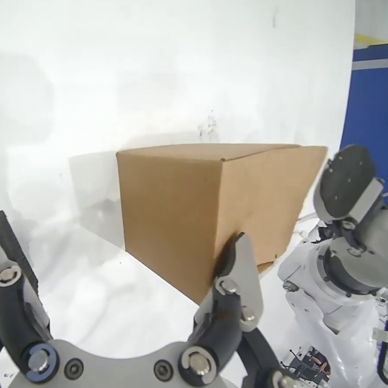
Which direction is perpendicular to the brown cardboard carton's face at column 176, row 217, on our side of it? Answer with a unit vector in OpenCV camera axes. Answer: (-0.64, 0.23, -0.73)
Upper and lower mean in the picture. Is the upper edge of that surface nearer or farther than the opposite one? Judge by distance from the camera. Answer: nearer
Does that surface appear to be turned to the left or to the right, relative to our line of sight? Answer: to the left
